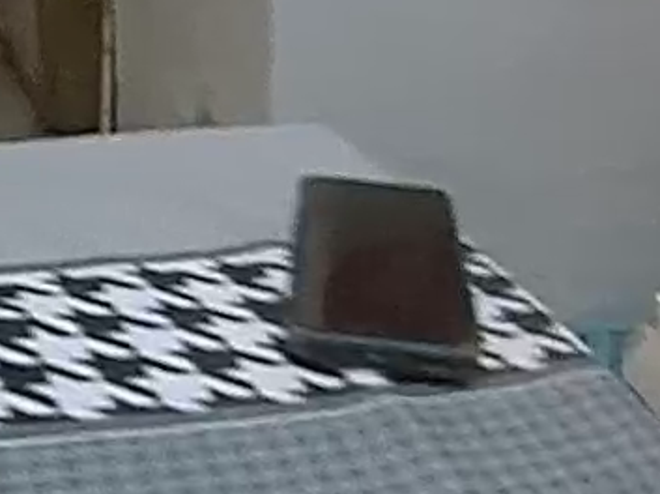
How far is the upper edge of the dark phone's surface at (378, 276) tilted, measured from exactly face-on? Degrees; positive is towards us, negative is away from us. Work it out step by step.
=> Normal (right, down, forward): (0.10, -0.91, -0.40)
Result: -65
